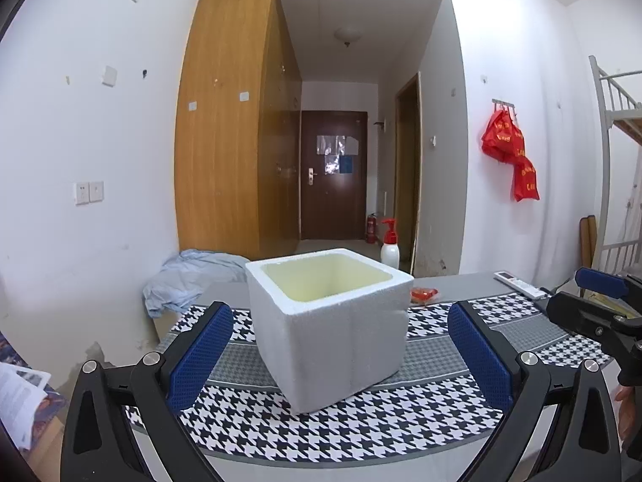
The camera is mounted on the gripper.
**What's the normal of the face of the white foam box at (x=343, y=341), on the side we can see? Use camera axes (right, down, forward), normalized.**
x=0.48, y=0.21, z=-0.85

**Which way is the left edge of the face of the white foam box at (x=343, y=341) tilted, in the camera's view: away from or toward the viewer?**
toward the viewer

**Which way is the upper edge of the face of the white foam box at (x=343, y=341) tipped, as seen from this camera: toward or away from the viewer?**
toward the viewer

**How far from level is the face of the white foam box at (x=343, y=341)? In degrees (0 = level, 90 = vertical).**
89 degrees

